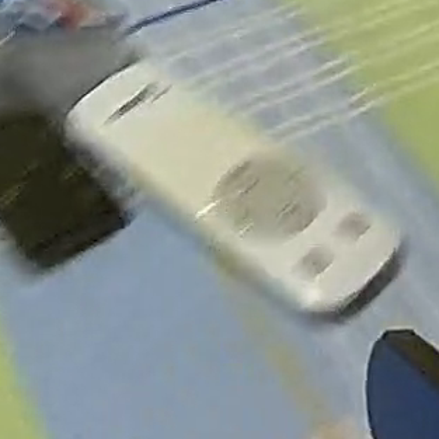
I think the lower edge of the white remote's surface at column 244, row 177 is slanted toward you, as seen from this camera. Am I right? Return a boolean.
true
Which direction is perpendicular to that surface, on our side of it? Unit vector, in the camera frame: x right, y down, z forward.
x=-0.05, y=-0.60, z=-0.80
